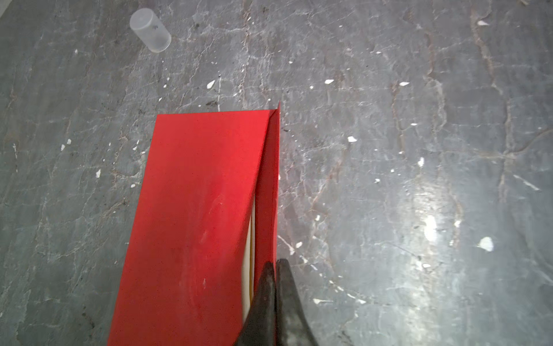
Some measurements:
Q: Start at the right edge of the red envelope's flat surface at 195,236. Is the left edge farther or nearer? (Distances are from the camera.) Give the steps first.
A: Normal (right, down, forward): x=-0.15, y=-0.23, z=-0.96
Result: farther
